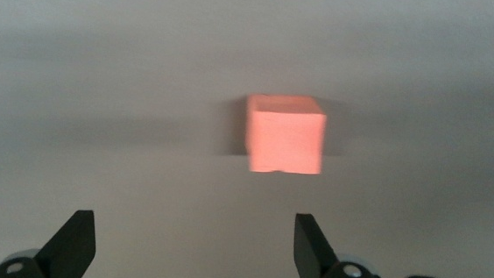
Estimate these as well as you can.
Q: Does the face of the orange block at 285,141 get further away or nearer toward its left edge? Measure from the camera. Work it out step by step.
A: Normal (right, down, forward): x=0.09, y=0.39, z=-0.92
Result: Nearer.
